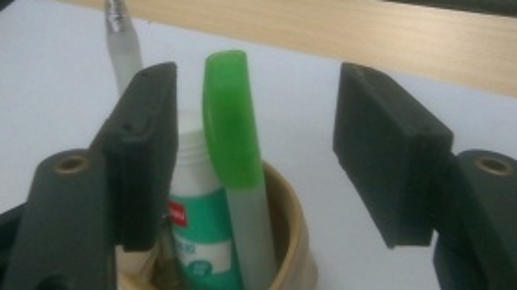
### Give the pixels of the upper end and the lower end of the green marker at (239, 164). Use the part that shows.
(217, 54) and (263, 289)

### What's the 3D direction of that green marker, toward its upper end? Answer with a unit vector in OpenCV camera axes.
x=-0.13, y=-0.82, z=-0.56

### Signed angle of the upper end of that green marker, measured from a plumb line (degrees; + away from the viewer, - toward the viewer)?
21

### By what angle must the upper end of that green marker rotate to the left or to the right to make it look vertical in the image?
Turn it 11 deg right.

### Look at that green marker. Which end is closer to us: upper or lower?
Upper.

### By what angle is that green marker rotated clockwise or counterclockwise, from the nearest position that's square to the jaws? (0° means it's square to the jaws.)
11 deg CCW.

